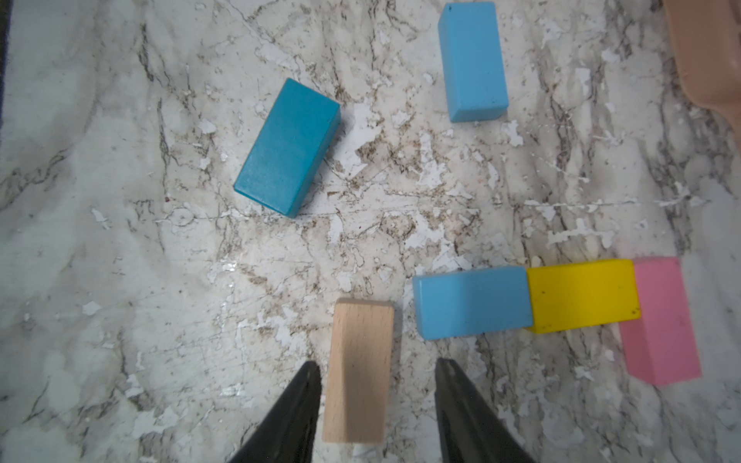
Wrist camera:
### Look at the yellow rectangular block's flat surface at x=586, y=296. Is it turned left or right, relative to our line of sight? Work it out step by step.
Normal (right, down, forward): [0.08, -0.06, -0.99]
Result: right

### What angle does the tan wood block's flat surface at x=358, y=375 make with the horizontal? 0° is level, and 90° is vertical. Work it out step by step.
Normal (right, down, forward): [0.09, -0.06, -0.99]
Up: [0.08, -0.07, -0.99]
Result: 1 deg

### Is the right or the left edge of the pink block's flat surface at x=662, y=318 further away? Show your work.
Normal (right, down, forward): [0.08, -0.07, -0.99]
Result: right

